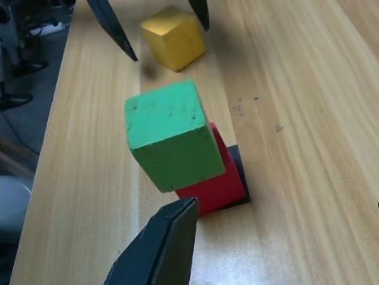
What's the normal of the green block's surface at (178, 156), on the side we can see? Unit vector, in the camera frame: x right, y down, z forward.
x=0.12, y=0.61, z=-0.78
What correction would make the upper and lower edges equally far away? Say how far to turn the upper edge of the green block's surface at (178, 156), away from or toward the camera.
Turn it 40 deg away from the camera
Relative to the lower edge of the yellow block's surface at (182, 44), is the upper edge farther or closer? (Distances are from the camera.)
Closer
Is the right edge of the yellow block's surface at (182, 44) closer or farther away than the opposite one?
Farther away
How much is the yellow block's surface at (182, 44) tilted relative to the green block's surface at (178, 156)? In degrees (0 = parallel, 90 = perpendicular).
20 deg
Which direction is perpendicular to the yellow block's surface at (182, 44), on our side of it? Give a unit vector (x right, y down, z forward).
x=0.44, y=0.49, z=-0.75
